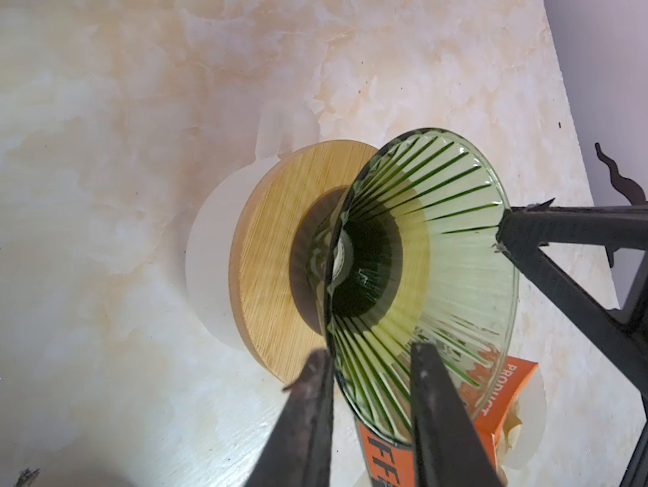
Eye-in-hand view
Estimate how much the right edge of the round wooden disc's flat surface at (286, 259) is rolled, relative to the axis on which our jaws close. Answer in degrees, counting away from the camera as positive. 36
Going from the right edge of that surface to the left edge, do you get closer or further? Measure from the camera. Closer.
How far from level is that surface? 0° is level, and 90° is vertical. 2°.
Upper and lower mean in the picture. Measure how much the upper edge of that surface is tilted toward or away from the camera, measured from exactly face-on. Toward the camera by 6°.
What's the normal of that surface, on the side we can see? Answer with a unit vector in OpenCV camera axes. x=0.50, y=0.07, z=-0.86
